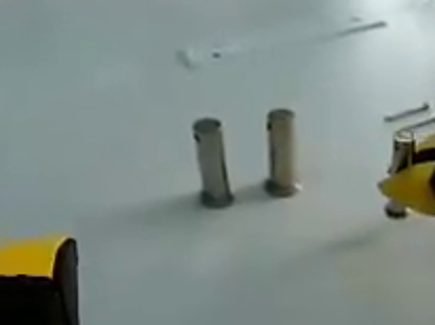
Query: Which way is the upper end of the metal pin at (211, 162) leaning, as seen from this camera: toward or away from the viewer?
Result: toward the viewer
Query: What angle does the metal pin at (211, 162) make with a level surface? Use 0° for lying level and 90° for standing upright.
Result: 88°
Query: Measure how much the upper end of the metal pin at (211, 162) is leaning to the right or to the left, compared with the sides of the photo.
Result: 7° to the left
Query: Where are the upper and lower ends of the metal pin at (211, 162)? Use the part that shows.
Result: (206, 118) and (218, 206)
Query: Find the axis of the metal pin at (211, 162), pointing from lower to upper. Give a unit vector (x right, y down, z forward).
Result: x=-0.09, y=-0.81, z=-0.58
